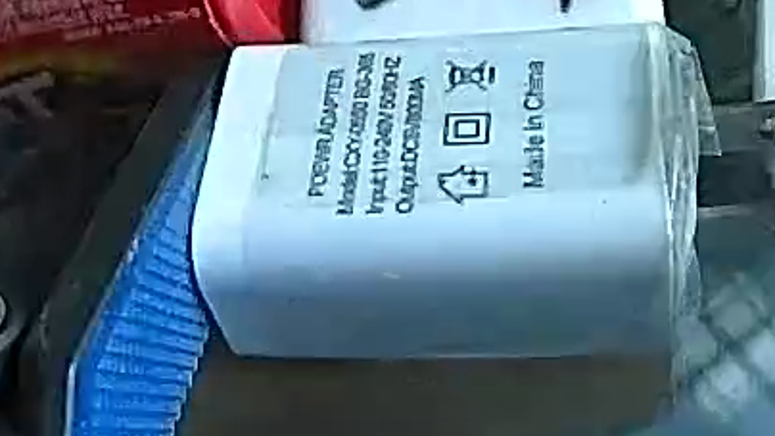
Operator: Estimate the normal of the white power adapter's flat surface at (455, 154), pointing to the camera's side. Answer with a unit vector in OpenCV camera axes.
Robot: (-0.20, -0.49, -0.85)
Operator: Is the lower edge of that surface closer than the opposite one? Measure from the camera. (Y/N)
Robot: Y
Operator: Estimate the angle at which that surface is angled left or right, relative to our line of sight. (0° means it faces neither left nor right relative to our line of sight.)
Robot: left by 11 degrees
